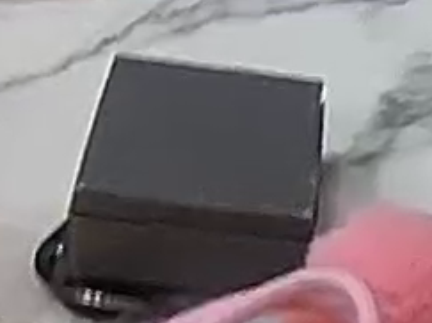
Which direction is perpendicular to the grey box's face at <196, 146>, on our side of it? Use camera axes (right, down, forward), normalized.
x=0.07, y=-0.77, z=-0.63
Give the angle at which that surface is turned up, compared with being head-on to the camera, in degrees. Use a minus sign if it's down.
52
